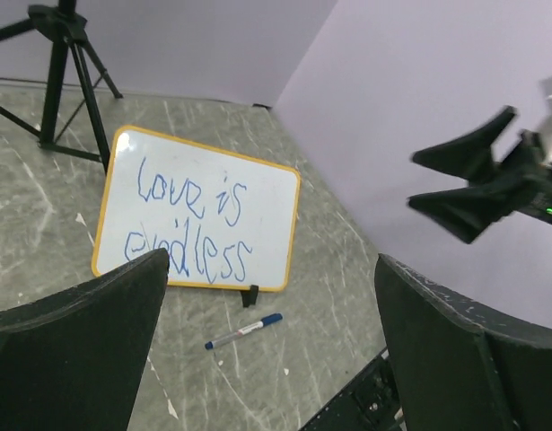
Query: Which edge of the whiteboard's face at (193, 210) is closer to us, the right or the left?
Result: left
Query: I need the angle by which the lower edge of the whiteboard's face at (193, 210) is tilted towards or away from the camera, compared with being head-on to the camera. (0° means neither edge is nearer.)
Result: 1 deg towards
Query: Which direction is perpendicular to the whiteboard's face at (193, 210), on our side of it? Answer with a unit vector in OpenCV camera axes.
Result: x=0.47, y=-0.01, z=-0.88
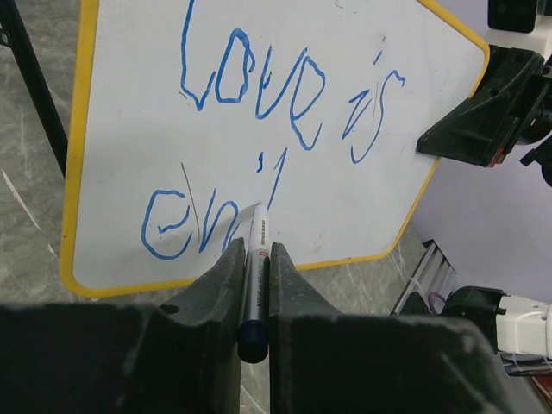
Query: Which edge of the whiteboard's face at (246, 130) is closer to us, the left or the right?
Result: left
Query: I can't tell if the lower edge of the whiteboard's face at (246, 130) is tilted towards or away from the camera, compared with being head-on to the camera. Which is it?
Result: away
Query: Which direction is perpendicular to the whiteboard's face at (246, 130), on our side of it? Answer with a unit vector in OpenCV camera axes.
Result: x=0.57, y=0.46, z=-0.68
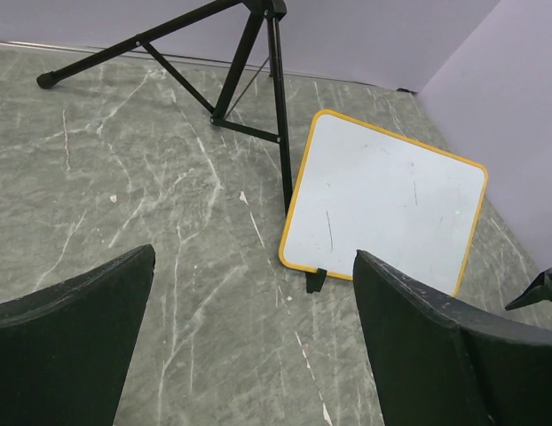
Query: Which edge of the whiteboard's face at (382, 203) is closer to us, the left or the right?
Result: left
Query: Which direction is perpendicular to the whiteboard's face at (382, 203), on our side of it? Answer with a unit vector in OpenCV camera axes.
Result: x=0.29, y=0.08, z=-0.95
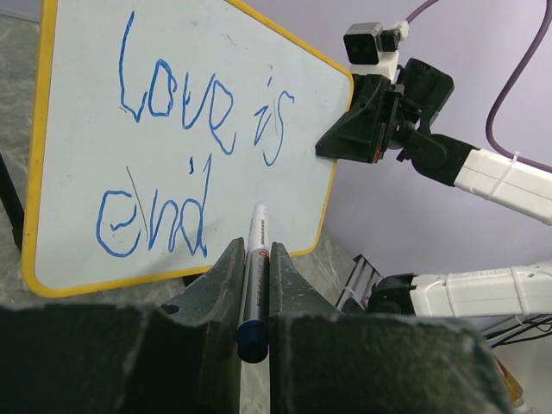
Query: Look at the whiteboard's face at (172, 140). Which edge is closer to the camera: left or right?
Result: left
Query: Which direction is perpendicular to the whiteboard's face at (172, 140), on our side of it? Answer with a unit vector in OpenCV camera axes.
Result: x=0.73, y=0.25, z=-0.63
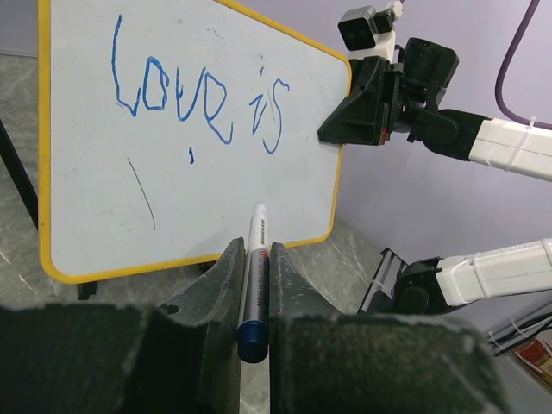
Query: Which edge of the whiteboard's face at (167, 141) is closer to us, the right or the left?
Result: left
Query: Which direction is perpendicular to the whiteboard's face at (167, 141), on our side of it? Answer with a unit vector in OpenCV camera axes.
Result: x=0.70, y=0.15, z=-0.70
